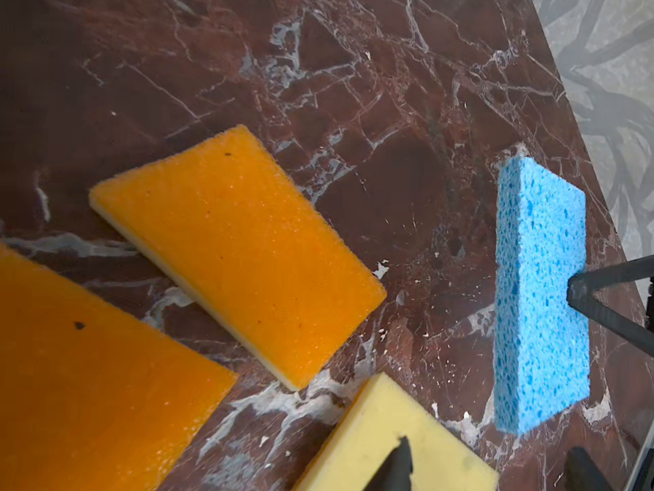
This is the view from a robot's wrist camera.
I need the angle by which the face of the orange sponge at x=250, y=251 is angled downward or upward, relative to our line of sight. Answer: Up by 16 deg
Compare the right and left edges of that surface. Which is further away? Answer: Right
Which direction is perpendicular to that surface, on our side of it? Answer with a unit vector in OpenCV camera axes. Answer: x=0.35, y=-0.29, z=-0.89
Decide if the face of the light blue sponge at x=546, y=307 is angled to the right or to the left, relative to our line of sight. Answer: Right
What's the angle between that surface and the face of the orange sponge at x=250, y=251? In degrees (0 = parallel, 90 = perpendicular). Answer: 11 deg
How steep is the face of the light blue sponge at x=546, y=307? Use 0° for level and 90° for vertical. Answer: 12 deg
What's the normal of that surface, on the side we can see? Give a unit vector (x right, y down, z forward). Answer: x=0.41, y=-0.10, z=-0.90
